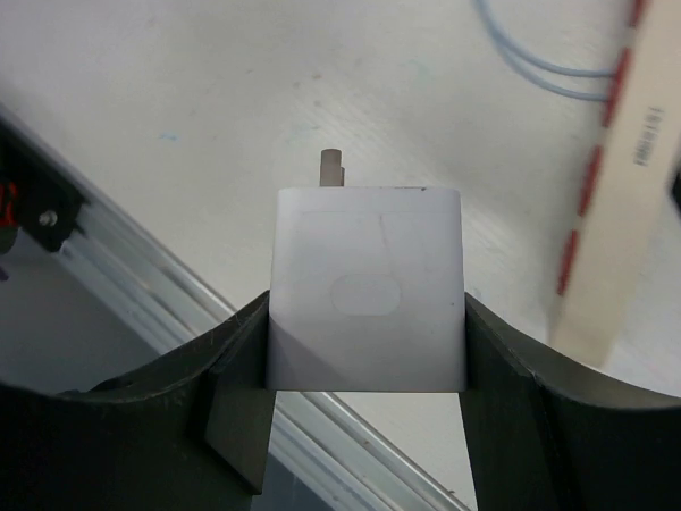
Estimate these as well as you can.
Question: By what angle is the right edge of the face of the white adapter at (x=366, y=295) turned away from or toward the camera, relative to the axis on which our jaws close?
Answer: toward by 1 degree

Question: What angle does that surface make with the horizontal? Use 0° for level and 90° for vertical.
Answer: 30 degrees

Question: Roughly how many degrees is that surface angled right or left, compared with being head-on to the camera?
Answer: left by 2 degrees

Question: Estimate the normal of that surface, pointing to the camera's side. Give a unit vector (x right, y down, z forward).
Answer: [-0.10, -0.14, -0.99]

